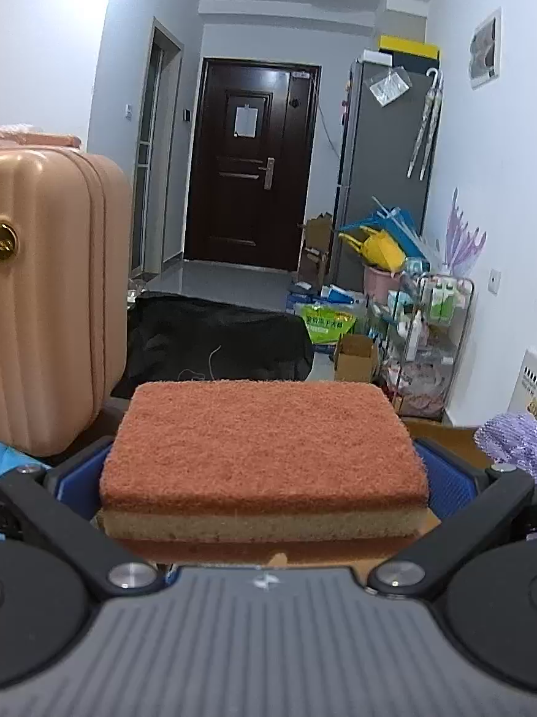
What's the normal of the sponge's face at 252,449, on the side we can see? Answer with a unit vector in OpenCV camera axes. (0.03, -0.88, -0.48)
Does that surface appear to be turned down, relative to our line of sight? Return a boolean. false
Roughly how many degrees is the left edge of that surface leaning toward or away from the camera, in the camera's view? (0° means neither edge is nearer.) toward the camera by 1°
